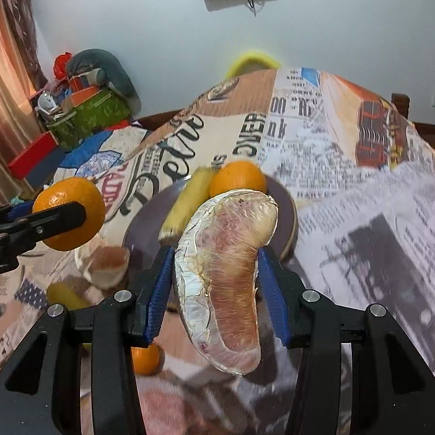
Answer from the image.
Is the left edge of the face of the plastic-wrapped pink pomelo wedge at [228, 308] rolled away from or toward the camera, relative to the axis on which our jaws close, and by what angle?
toward the camera by 21°
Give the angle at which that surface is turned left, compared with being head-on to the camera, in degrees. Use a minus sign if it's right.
-25
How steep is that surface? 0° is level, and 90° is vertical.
40°
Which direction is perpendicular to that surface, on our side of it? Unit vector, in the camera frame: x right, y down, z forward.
(0.38, -0.37, -0.85)
